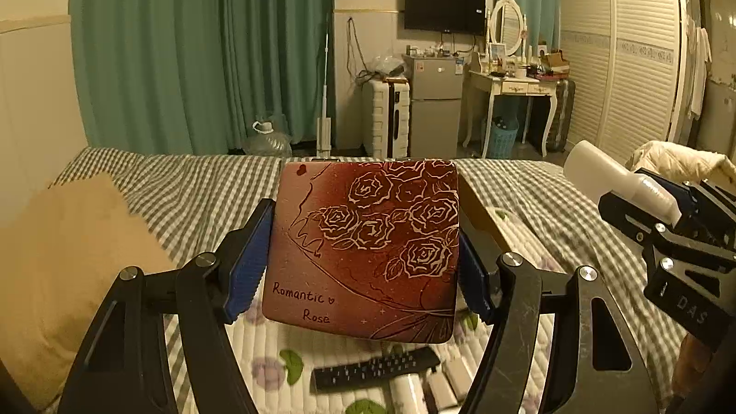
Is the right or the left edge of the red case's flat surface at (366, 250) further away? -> left
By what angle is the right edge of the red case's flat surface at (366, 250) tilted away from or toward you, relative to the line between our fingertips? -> 12 degrees toward
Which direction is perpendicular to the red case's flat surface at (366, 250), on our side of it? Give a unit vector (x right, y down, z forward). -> (-0.16, -0.21, -0.96)
